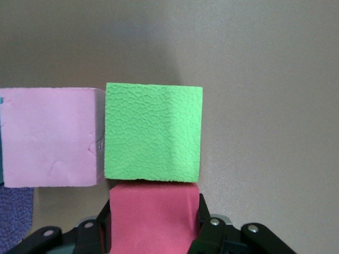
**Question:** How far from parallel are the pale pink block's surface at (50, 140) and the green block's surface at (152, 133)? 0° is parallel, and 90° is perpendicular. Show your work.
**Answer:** Normal (right, down, forward): [0.05, 0.05, -1.00]
Other normal: [0.07, 0.03, -1.00]
Result: 2 deg.

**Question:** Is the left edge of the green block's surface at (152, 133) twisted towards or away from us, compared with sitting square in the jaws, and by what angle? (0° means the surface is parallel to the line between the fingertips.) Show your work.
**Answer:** Normal (right, down, forward): [0.07, 0.03, -1.00]
Line between the fingertips: [1.00, -0.01, 0.00]
Result: 4 deg towards.

